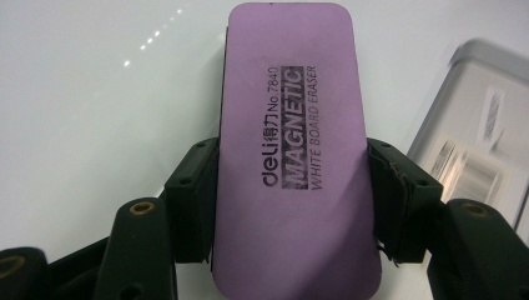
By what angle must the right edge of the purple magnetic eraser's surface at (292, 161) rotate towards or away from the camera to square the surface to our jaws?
0 degrees.
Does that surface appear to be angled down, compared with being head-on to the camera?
No.
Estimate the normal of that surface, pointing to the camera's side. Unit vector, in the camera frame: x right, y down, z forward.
(-0.01, -0.30, -0.95)
